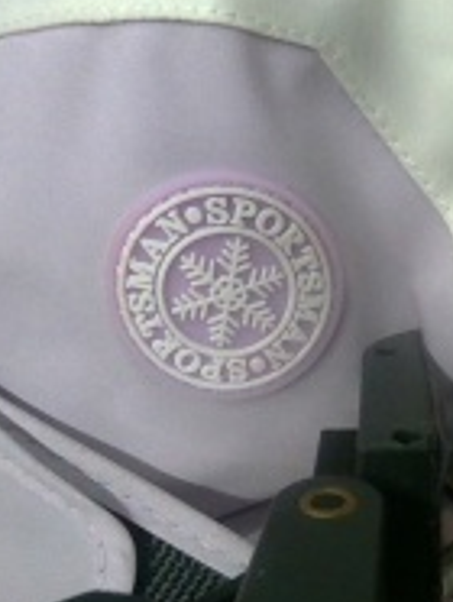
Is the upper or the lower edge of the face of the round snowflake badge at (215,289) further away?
The lower edge
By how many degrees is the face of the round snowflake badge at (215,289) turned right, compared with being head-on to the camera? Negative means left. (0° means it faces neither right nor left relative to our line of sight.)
-7
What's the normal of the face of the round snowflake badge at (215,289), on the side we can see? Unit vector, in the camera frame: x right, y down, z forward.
(-0.10, 0.23, -0.97)
